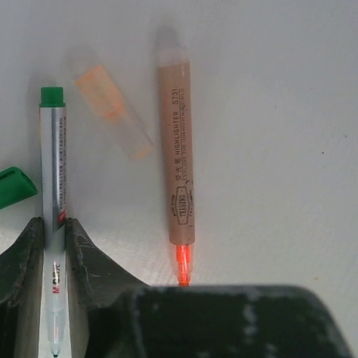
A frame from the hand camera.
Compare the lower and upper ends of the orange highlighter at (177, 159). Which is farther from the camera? Lower.
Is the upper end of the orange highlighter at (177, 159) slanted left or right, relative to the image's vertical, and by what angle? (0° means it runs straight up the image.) Left by 3 degrees.
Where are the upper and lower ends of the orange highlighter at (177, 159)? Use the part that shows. (170, 28) and (184, 286)
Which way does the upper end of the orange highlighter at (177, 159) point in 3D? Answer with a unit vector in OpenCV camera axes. [-0.05, -0.97, -0.25]
